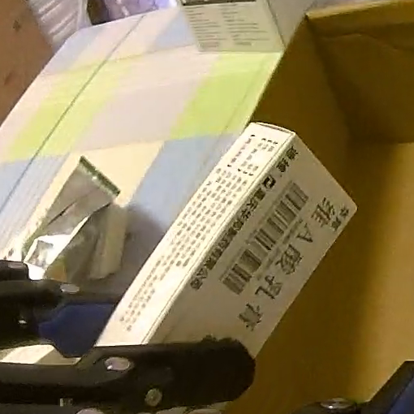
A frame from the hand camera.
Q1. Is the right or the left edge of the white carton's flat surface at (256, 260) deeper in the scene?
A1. Right.

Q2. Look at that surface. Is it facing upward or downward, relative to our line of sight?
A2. Down.

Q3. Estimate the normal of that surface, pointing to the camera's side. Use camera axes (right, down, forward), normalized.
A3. x=0.42, y=0.22, z=-0.88

